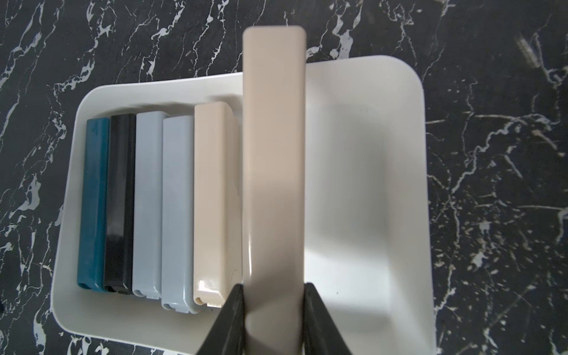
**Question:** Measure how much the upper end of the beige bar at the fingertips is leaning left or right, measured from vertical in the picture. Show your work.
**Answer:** Ends: upper 273,26; lower 274,354
Result: 0°

